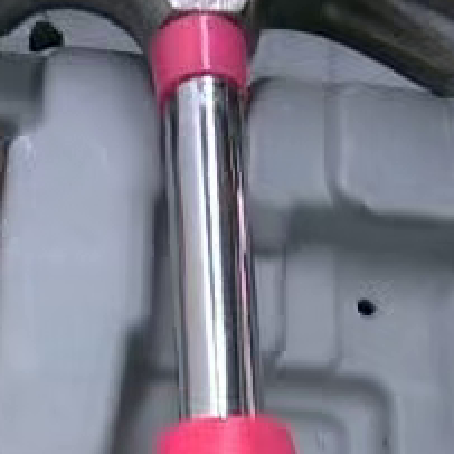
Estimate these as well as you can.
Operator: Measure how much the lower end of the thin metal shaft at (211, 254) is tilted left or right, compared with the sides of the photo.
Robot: 3° right
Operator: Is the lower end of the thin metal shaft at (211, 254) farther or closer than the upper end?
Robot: closer
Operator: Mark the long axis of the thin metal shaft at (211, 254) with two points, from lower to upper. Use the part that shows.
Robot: (220, 417) and (201, 76)
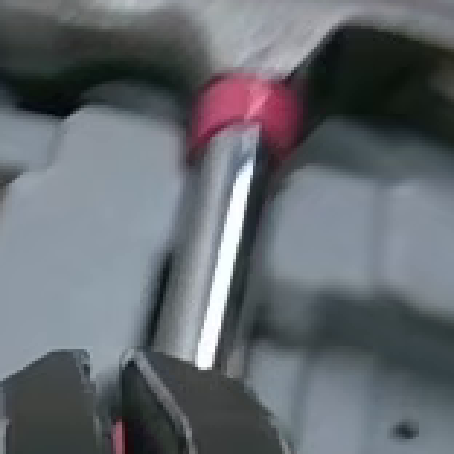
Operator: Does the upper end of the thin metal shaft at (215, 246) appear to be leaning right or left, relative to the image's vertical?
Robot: right
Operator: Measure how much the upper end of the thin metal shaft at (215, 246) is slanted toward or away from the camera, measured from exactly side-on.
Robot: 41° away
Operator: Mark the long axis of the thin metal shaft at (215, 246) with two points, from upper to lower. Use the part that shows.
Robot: (239, 123) and (191, 365)
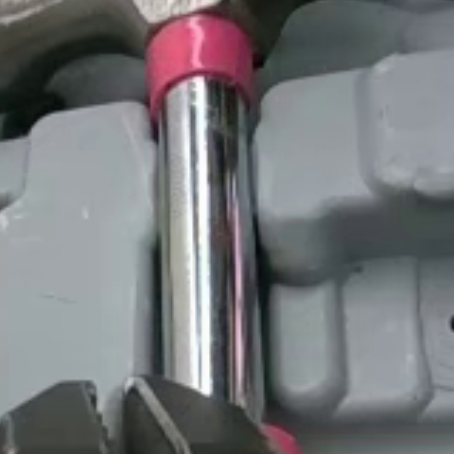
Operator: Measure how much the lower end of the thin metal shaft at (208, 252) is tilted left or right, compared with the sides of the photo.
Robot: 2° right
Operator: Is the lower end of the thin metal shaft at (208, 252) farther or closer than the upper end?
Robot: closer
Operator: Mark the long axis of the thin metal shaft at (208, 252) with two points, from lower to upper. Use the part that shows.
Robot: (215, 420) and (201, 77)
